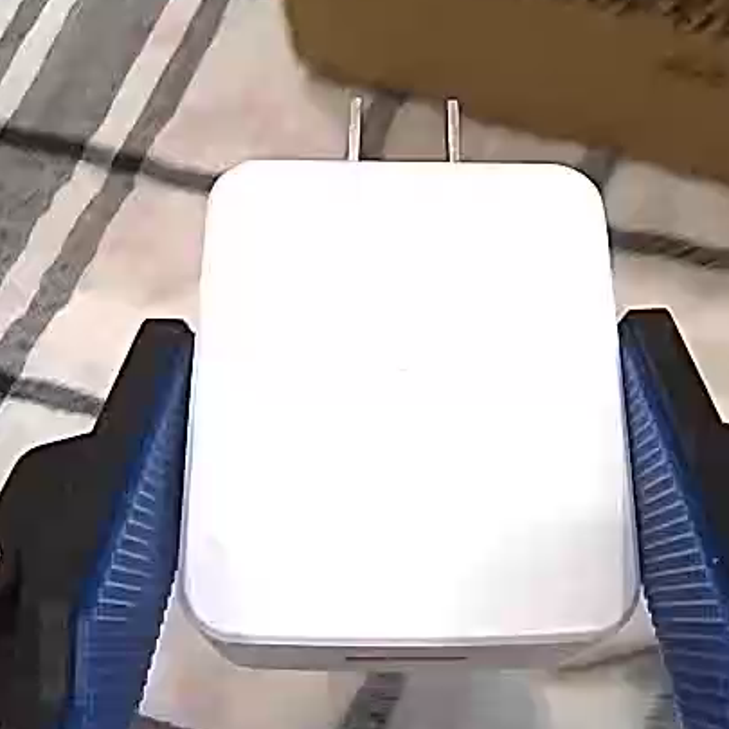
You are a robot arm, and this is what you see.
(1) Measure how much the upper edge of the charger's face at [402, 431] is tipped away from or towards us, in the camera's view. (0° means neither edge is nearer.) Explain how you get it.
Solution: Normal (right, down, forward): [-0.02, -0.31, -0.95]
Result: 15° away.
